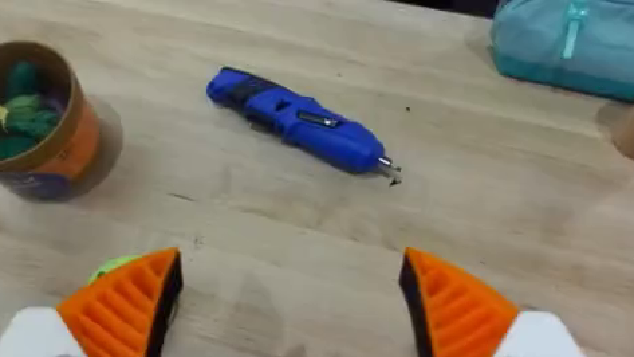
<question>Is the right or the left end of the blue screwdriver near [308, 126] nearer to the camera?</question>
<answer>the right end</answer>
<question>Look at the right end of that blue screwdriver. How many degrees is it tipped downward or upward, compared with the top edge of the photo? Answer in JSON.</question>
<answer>{"direction": "down", "degrees": 28}</answer>
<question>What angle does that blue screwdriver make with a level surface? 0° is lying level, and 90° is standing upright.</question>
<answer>0 degrees</answer>
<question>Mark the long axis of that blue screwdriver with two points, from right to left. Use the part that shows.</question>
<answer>[403, 176] and [212, 76]</answer>
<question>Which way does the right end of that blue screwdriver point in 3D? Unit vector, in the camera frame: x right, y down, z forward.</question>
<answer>x=0.87, y=0.47, z=-0.15</answer>
